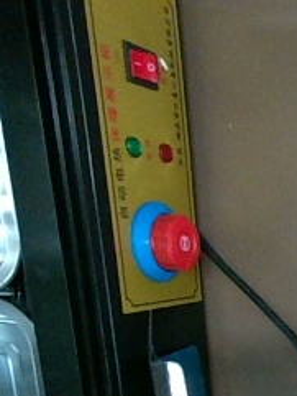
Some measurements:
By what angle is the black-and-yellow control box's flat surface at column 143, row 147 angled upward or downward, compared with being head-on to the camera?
6 degrees up
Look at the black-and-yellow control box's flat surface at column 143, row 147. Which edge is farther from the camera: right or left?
Right
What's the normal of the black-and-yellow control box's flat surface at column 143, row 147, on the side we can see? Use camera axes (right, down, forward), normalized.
x=0.82, y=-0.04, z=-0.57
